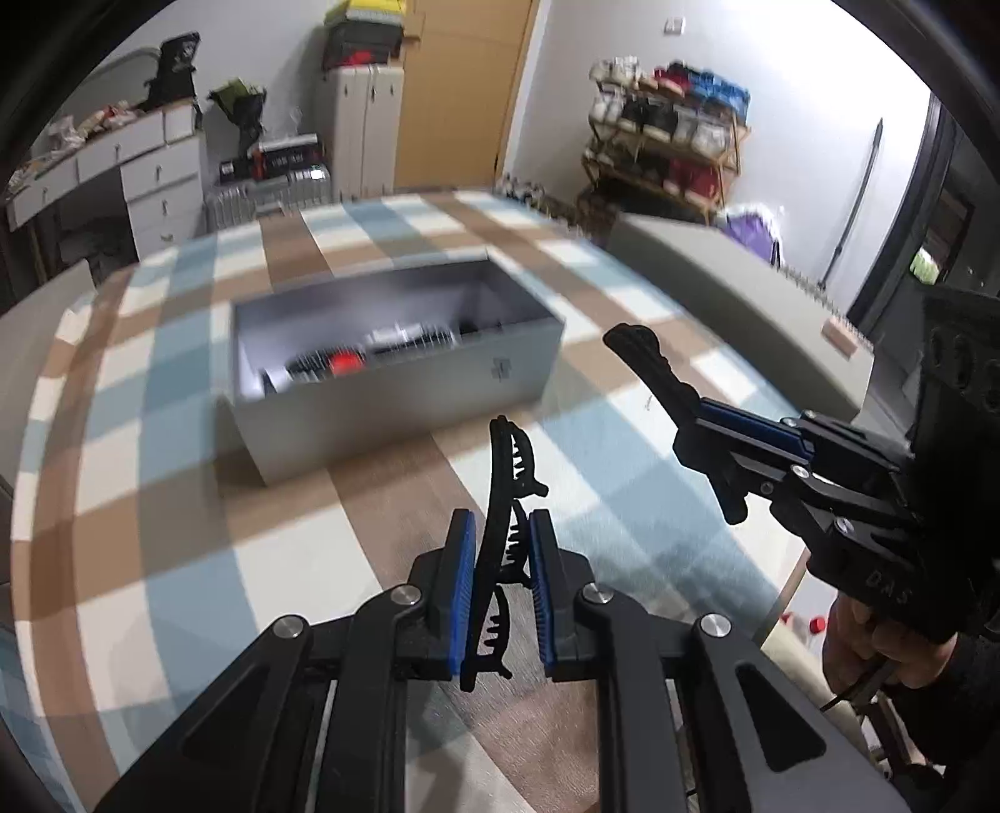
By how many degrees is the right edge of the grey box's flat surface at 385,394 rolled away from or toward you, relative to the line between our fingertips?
Away from me by 30°

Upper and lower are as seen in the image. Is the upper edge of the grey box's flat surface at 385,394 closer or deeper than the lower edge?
Closer

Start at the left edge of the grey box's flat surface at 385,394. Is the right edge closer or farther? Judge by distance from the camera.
Farther

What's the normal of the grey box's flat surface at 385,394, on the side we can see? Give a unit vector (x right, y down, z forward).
x=0.51, y=0.67, z=-0.55

